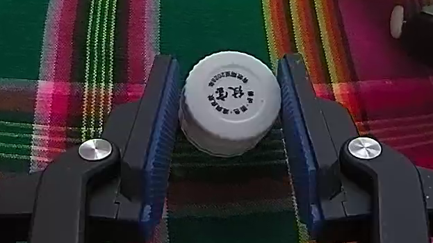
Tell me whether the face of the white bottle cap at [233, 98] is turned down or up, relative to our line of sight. Up.
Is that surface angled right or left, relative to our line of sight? Right.
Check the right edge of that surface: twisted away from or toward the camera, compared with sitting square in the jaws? Away.
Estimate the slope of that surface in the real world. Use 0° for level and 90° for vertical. 3°.
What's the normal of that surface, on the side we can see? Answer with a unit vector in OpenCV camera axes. (0.15, -0.27, -0.95)
